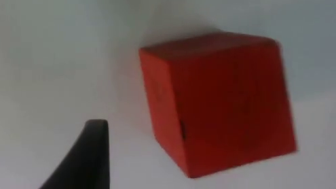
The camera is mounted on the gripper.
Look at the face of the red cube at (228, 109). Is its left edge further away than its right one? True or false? false
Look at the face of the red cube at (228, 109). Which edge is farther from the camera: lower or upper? the lower edge
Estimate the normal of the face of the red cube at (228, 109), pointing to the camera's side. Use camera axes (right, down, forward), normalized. [0.25, 0.17, -0.95]
